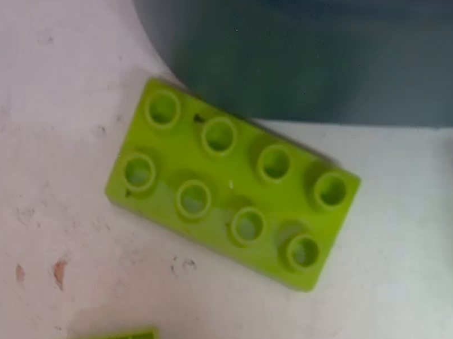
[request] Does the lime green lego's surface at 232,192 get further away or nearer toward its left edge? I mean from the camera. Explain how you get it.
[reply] Normal (right, down, forward): x=0.17, y=-0.27, z=-0.95
Result: nearer
